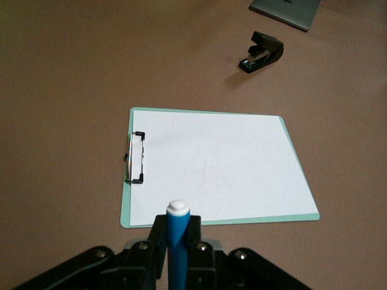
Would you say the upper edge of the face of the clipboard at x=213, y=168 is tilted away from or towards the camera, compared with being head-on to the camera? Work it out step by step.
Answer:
Normal (right, down, forward): x=0.18, y=-0.57, z=-0.80
Result: Away from the camera
